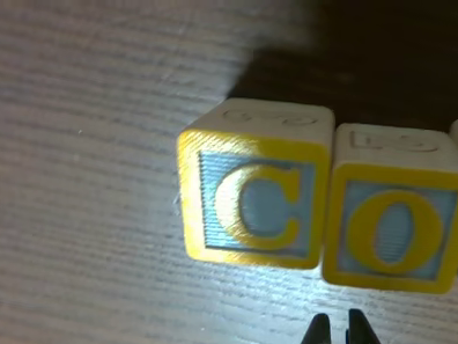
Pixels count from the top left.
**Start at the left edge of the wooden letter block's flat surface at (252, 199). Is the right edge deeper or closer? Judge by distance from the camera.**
Closer

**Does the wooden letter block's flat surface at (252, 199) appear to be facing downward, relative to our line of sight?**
Yes

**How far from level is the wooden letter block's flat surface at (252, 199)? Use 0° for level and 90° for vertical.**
2 degrees

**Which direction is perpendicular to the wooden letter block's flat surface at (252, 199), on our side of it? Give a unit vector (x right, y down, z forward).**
[-0.30, 0.32, -0.90]

